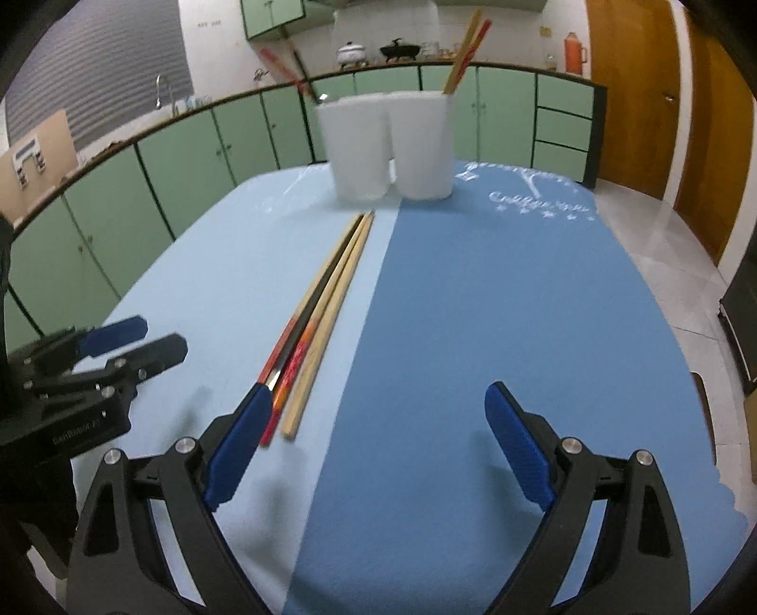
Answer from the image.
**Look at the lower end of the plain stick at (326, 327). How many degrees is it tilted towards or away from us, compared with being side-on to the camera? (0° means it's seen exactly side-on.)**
44° towards us

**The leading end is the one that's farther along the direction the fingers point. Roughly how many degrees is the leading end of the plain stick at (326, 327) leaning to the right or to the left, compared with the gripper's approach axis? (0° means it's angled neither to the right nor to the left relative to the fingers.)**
12° to the right

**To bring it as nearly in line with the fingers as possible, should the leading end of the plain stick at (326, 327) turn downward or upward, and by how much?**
turn it 32° downward

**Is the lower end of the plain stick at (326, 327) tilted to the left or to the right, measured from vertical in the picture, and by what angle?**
22° to the left

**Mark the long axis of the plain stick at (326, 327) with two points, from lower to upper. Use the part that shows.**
(285, 438) and (372, 217)

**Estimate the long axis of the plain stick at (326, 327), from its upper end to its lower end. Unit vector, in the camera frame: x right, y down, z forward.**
[-0.19, 0.71, -0.68]

